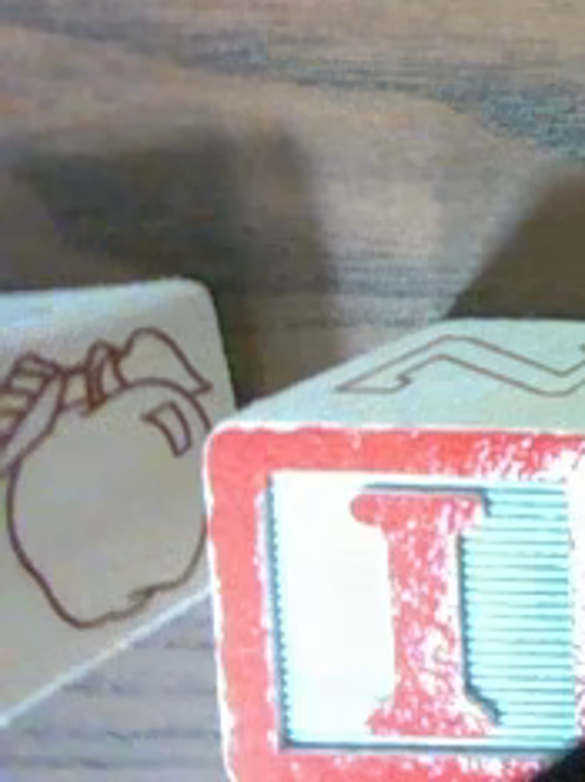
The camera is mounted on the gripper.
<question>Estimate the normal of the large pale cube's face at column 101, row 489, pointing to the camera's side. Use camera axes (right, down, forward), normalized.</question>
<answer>[0.79, -0.05, -0.61]</answer>
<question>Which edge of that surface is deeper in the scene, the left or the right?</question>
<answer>The right edge.</answer>
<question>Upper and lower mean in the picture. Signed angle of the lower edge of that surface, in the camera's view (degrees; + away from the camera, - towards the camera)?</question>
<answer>-1</answer>
